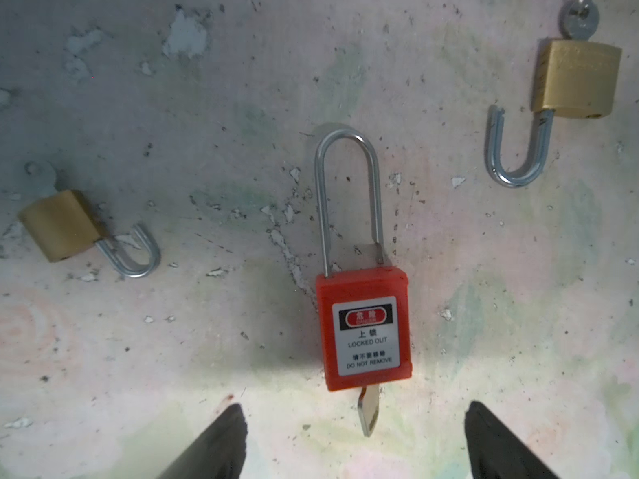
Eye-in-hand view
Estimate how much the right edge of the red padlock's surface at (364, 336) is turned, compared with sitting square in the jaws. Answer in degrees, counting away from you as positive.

7

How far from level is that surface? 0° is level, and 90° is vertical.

2°

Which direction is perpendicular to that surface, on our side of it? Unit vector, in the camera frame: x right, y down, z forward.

(0.01, 0.06, -1.00)

